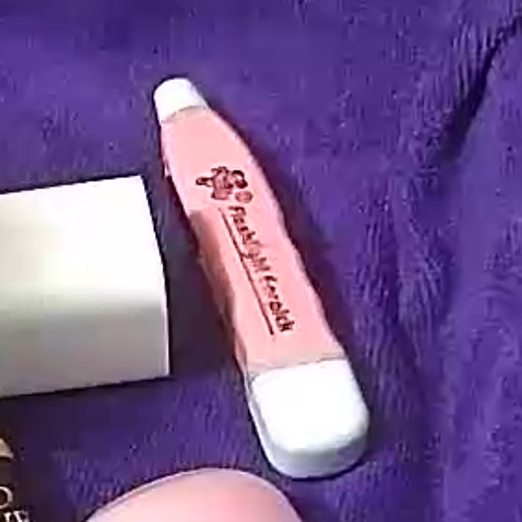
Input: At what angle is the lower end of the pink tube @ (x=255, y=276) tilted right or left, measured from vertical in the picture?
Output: right by 21 degrees
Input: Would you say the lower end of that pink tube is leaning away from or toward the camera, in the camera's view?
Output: toward the camera
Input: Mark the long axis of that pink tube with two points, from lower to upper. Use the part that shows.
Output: (x=329, y=477) and (x=173, y=78)
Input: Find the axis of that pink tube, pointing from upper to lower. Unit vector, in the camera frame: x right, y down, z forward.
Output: [0.28, 0.71, -0.65]
